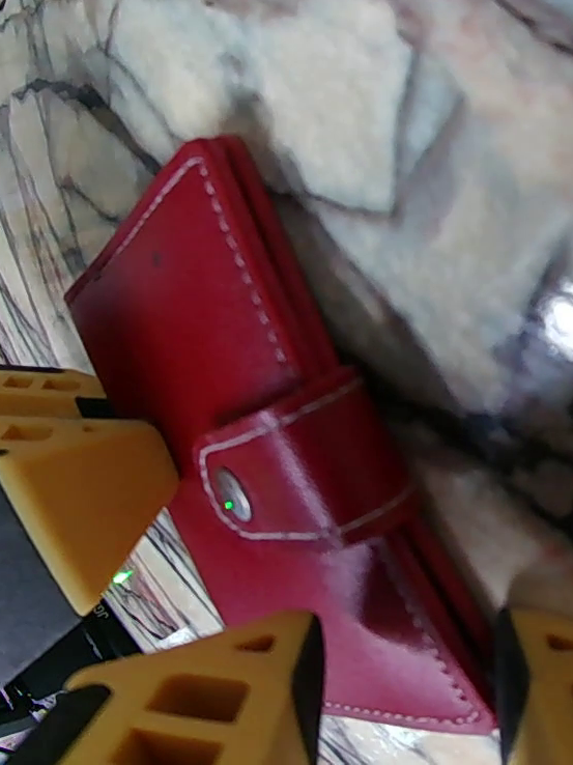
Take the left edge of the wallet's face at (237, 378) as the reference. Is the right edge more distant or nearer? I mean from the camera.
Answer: Nearer
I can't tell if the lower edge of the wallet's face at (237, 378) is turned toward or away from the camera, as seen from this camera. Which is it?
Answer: Away
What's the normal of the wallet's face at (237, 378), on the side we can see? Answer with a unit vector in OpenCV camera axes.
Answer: (-0.76, 0.36, -0.55)
